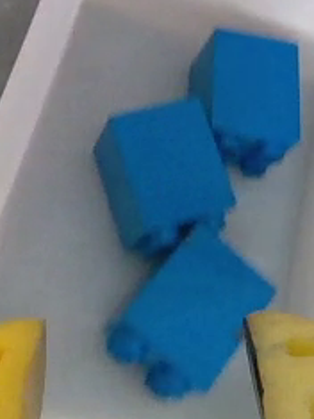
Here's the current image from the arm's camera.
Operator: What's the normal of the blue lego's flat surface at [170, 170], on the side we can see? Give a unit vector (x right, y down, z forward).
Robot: x=0.24, y=-0.25, z=-0.94
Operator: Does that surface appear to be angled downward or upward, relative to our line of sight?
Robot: Up.
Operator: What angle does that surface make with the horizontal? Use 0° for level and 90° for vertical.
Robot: 1 deg.
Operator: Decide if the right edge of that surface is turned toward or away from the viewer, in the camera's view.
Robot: Away.
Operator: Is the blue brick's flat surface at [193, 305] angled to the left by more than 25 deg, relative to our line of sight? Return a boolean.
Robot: False
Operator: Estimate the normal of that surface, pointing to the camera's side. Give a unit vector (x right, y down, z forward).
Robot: x=0.24, y=-0.23, z=-0.94
